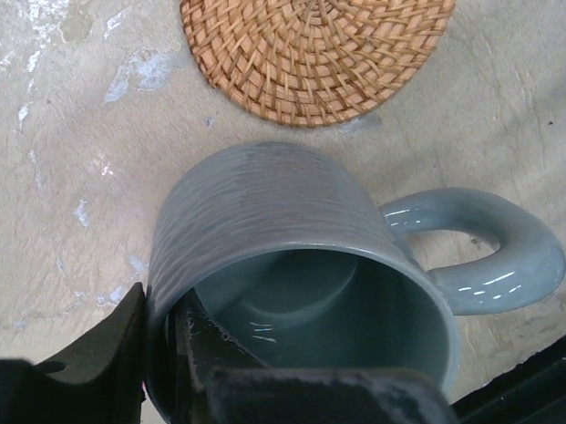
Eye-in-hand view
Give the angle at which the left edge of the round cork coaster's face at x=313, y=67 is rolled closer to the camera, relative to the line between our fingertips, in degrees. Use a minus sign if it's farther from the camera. 0
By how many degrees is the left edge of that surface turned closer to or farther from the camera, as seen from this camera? 17° closer
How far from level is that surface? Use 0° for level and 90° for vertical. 1°
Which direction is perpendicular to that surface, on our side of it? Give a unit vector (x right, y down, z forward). [0.23, 0.34, -0.91]
